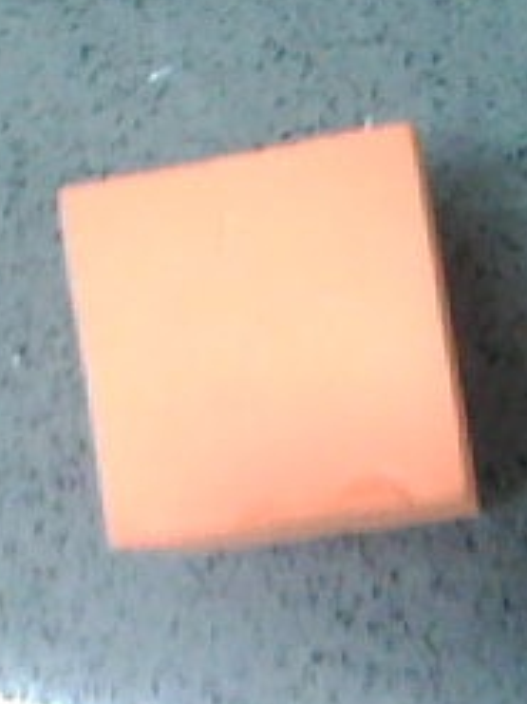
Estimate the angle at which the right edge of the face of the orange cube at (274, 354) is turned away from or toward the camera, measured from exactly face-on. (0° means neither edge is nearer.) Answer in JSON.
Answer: {"direction": "toward", "degrees": 9}
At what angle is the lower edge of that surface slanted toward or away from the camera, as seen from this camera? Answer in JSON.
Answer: {"direction": "toward", "degrees": 7}
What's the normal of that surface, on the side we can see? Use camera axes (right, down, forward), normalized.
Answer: x=-0.16, y=-0.13, z=-0.98
